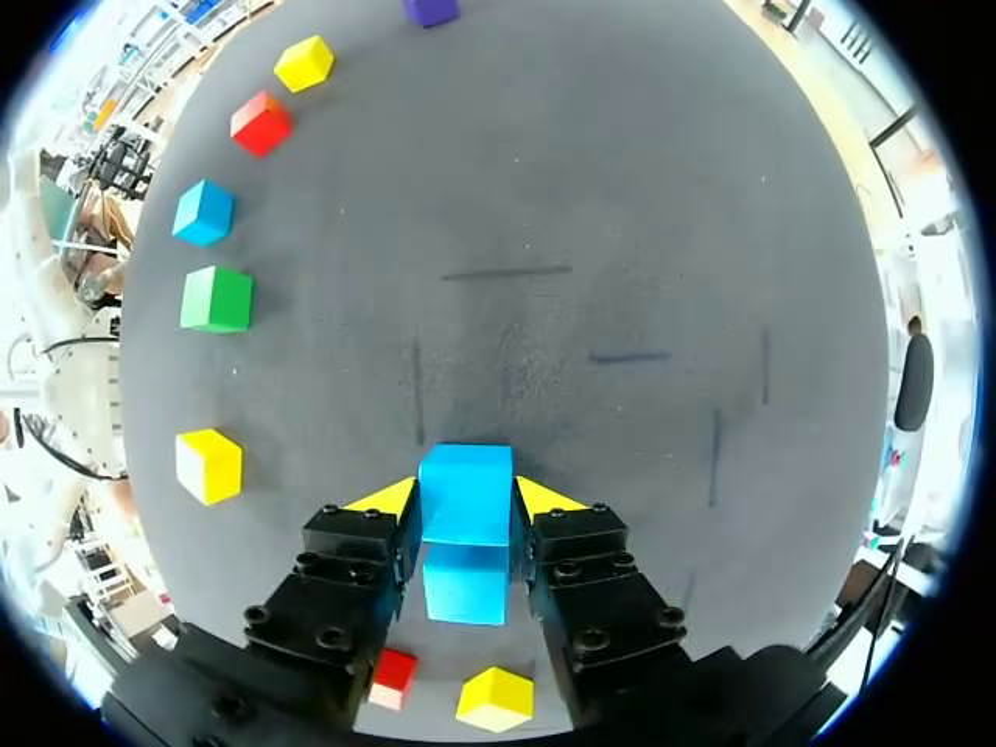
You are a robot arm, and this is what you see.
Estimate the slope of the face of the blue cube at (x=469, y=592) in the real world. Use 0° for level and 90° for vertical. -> 1 deg
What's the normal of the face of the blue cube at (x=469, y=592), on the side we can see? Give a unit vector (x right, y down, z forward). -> (-0.07, -0.01, -1.00)
